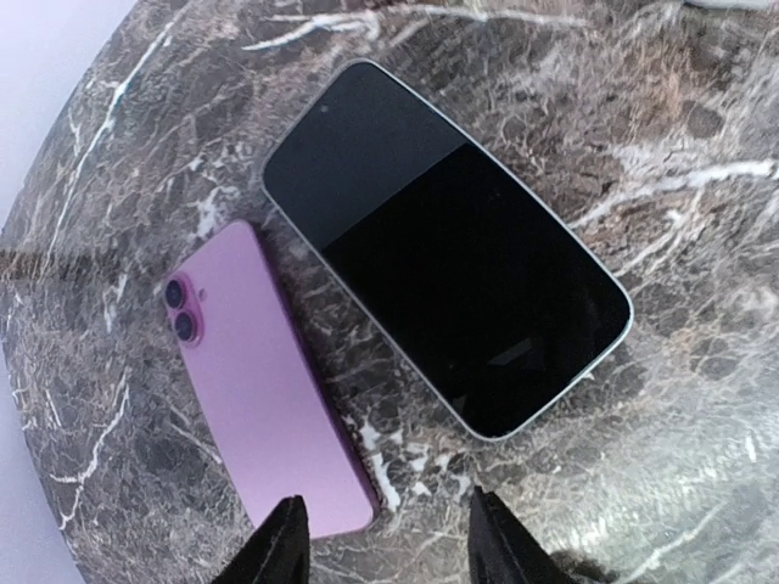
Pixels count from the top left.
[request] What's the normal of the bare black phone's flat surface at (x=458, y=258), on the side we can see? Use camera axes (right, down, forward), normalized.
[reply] (-0.34, -0.01, -0.94)
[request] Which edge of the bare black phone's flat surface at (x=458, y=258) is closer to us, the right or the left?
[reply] the right edge
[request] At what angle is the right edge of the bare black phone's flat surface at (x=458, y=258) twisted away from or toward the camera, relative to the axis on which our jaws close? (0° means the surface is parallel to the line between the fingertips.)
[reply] toward the camera by 21 degrees
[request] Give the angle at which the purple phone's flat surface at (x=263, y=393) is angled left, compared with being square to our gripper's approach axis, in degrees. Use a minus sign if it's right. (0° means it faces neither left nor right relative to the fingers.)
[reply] 24
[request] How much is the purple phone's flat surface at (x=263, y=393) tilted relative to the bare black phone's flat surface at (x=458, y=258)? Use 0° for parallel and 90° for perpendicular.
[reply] 2 degrees
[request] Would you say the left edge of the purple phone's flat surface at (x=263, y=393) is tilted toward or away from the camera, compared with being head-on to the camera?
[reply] away from the camera
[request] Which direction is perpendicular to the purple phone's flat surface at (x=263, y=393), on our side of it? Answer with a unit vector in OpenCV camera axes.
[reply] (-0.37, -0.01, -0.93)
